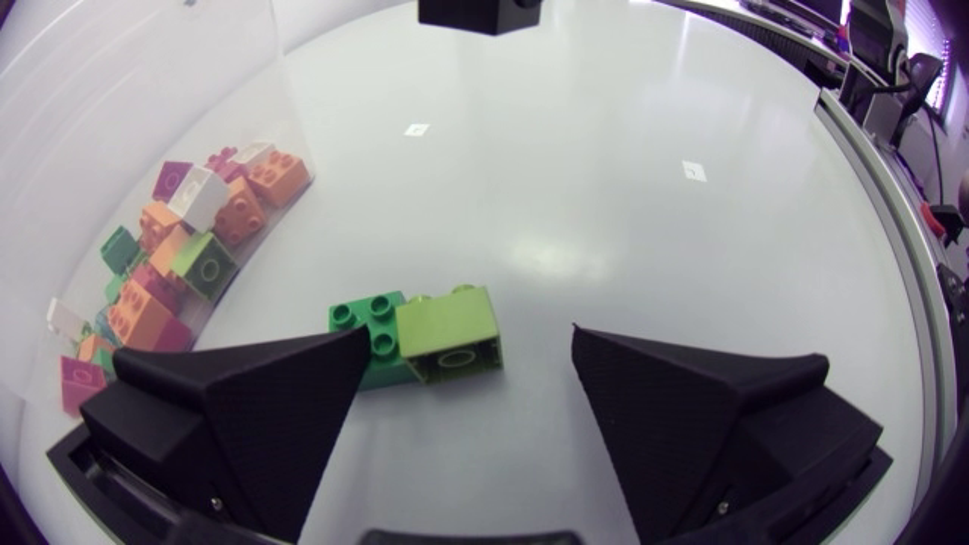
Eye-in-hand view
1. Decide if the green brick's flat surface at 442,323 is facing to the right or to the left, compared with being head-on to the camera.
left
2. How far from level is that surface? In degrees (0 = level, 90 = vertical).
2°
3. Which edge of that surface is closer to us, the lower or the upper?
lower
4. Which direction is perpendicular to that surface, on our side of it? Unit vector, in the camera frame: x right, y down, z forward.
[-0.13, -0.55, -0.83]
